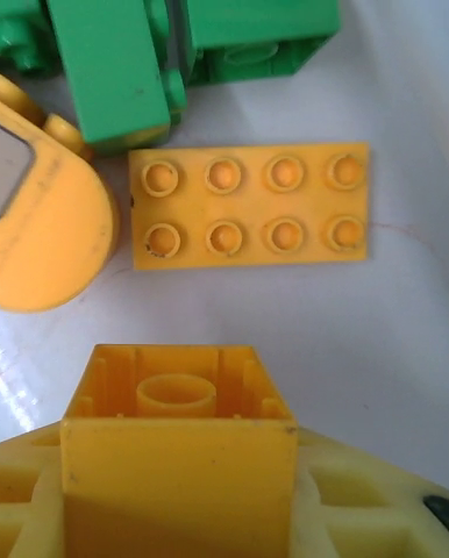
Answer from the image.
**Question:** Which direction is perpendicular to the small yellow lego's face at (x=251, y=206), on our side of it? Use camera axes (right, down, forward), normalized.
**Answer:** x=0.19, y=0.15, z=-0.97

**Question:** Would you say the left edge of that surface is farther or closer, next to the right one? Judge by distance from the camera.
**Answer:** Closer

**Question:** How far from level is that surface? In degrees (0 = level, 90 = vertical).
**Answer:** 2 degrees

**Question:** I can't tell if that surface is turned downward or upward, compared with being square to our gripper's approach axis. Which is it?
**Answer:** Upward

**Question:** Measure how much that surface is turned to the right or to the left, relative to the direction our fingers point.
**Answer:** To the right by 5 degrees

